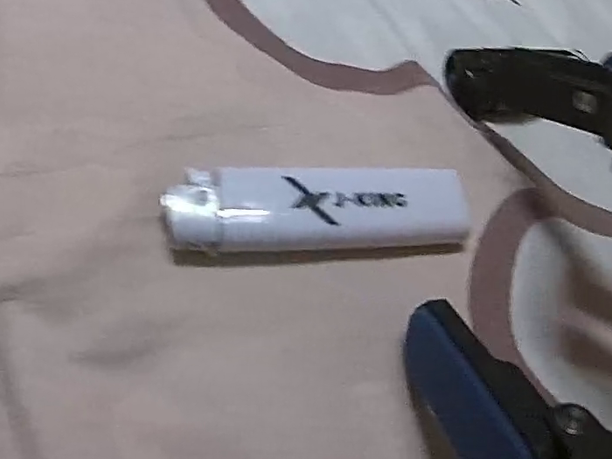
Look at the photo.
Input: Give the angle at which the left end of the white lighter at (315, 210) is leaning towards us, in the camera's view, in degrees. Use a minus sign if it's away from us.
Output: 19
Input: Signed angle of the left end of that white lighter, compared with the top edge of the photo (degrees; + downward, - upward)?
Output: 0
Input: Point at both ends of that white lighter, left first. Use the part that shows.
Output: (161, 208) and (468, 209)
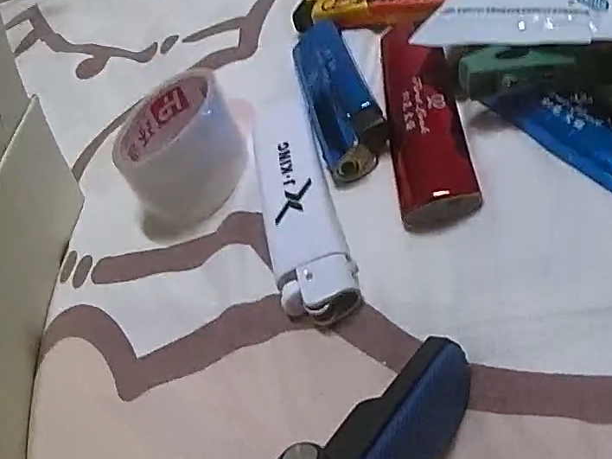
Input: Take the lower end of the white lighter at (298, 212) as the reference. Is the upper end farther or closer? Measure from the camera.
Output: farther
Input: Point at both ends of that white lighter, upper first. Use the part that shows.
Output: (279, 98) and (329, 324)
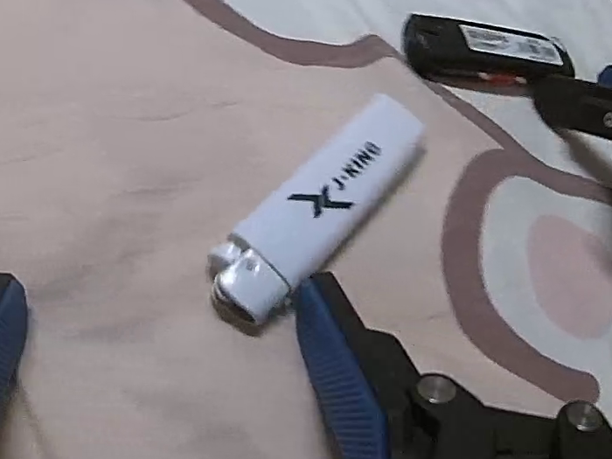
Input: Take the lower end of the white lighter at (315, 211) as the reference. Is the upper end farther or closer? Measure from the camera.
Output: farther
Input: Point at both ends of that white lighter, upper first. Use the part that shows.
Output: (409, 111) and (217, 305)
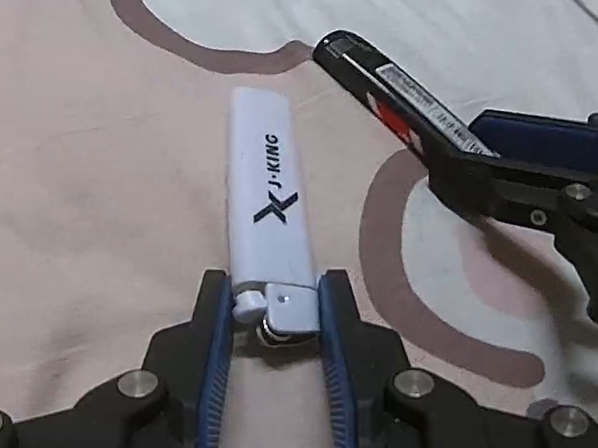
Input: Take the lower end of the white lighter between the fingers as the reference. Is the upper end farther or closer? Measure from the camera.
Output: farther
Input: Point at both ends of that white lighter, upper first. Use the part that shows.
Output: (258, 86) and (280, 344)
